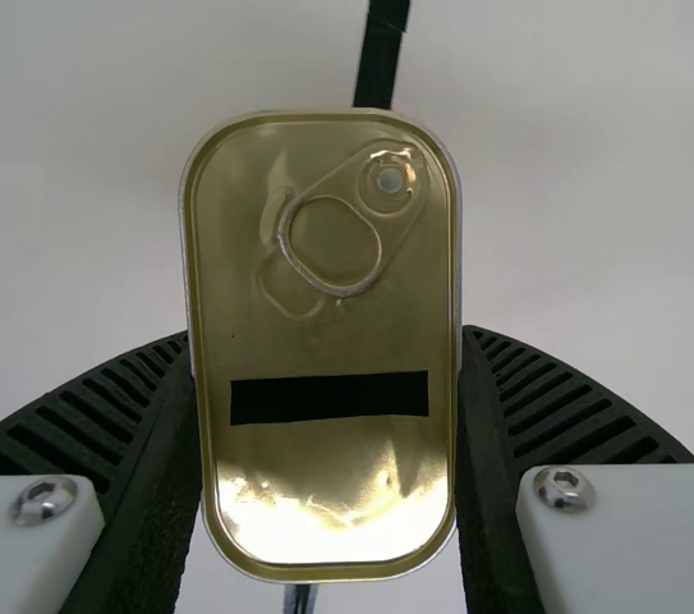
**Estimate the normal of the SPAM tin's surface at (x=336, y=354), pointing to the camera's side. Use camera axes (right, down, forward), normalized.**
(0.01, 0.07, -1.00)

